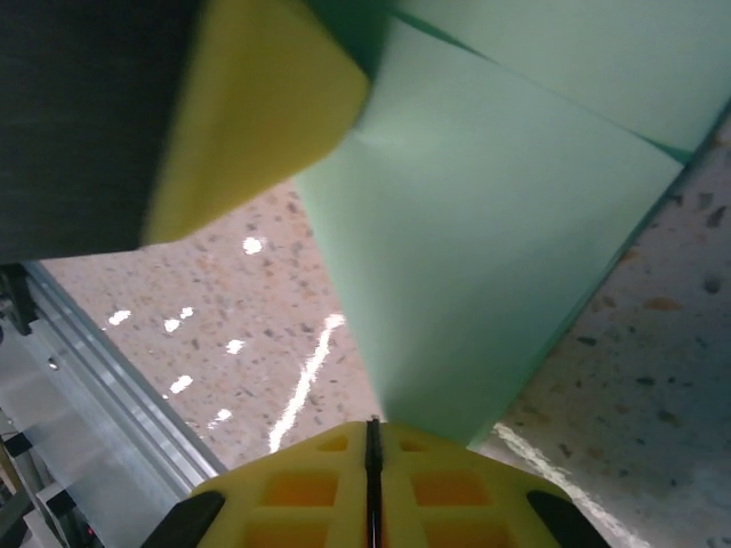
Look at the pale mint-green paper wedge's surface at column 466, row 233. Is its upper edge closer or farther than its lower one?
Closer
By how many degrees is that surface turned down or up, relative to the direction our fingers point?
3 deg up
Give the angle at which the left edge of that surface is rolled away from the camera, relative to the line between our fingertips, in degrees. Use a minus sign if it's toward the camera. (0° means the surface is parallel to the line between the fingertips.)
35
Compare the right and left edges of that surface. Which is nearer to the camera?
Right
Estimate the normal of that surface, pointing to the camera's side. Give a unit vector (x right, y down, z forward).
(-0.59, 0.32, -0.74)
